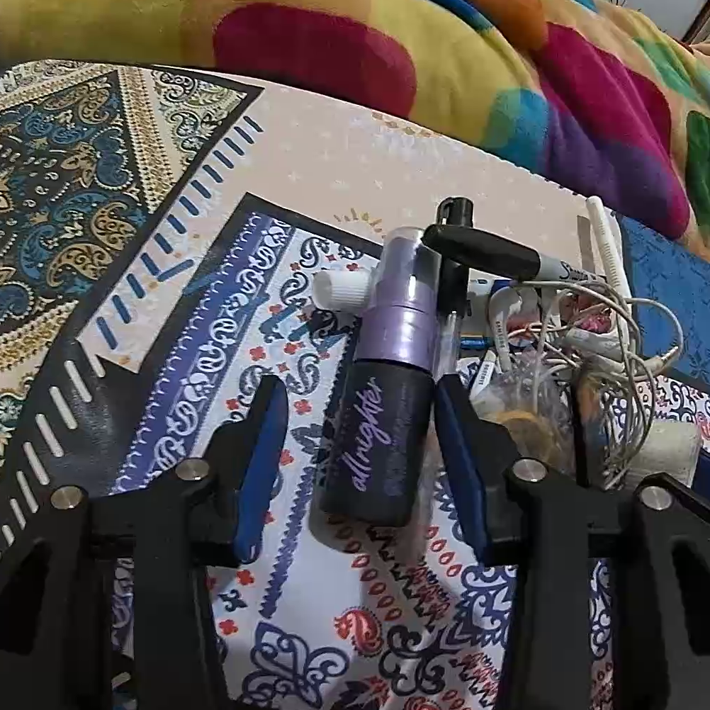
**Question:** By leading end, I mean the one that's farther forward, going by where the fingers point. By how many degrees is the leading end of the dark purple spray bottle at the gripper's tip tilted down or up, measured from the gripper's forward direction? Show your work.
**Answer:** Ends: upper x=412, y=227; lower x=364, y=523
Axis, lower to upper (right, down, forward): (0.18, -0.91, 0.38)
Fingers: (0.01, -0.43, 0.90)
Result: up by 42 degrees

